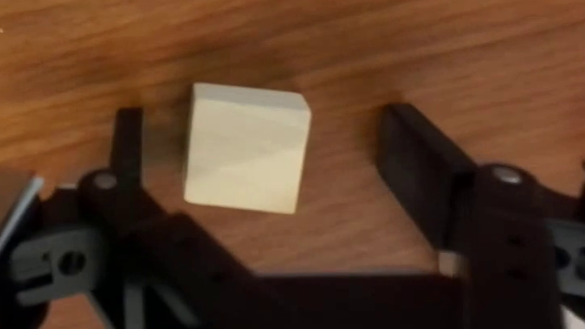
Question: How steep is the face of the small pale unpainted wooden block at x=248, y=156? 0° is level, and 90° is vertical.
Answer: 3°.

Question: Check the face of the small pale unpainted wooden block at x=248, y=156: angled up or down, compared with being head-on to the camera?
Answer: Down.

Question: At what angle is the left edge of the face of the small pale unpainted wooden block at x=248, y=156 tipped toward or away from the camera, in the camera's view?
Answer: Toward by 2°.

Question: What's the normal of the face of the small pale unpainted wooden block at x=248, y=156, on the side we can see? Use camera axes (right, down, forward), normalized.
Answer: (0.11, 0.38, -0.92)

